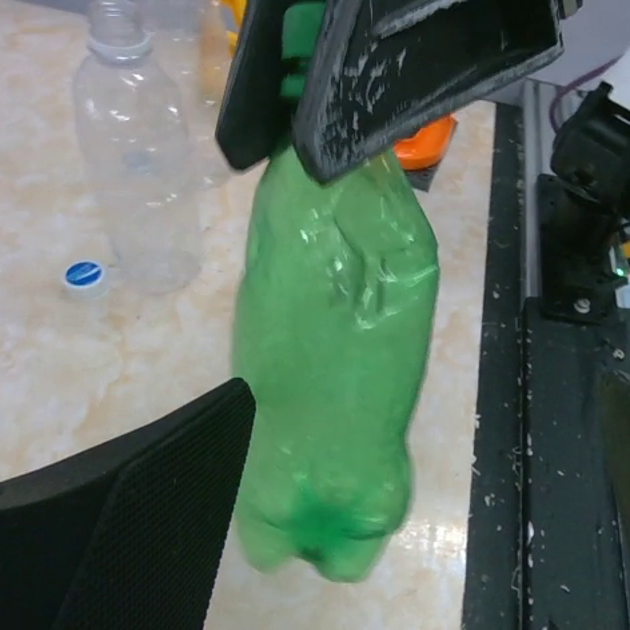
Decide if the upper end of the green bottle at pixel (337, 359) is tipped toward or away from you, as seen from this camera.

toward

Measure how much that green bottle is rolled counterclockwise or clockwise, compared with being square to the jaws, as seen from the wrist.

6° CW

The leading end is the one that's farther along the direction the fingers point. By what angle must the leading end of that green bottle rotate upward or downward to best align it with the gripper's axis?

turn it 51° down

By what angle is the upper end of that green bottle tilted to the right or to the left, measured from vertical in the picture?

3° right

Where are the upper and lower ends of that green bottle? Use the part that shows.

(349, 149) and (326, 582)

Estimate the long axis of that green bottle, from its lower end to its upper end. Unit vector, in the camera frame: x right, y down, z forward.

x=0.04, y=-0.98, z=-0.21

